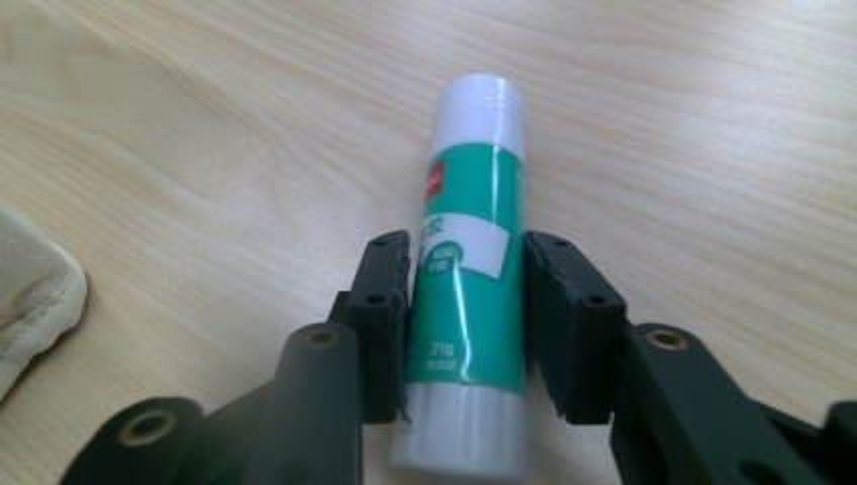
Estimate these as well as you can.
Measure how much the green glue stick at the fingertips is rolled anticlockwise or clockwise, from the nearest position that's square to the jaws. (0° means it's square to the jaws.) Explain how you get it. Ends: upper 478,75; lower 462,478
Axis, lower to upper (right, down, forward): (0.08, -0.89, 0.45)
Fingers: (-0.01, -0.30, 0.96)
Result: 6 deg clockwise
